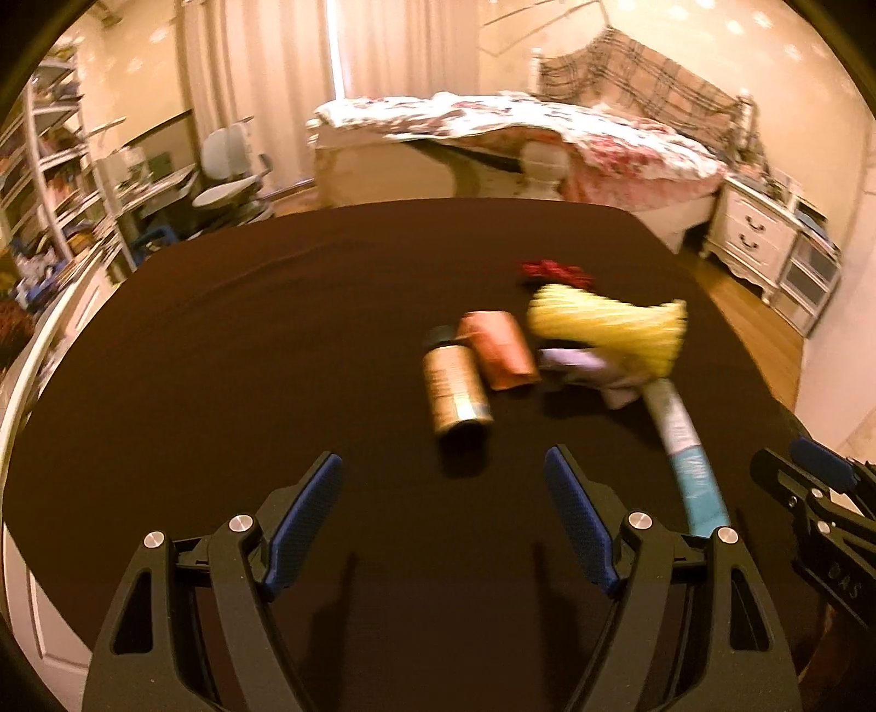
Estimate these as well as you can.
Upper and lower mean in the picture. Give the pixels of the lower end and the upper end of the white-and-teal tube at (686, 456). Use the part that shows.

(711, 534) and (653, 379)

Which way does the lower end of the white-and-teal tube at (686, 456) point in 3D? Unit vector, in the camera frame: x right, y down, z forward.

[0.11, 0.77, -0.63]

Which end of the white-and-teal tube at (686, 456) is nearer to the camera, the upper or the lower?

lower

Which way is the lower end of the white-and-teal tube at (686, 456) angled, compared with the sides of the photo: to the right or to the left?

right

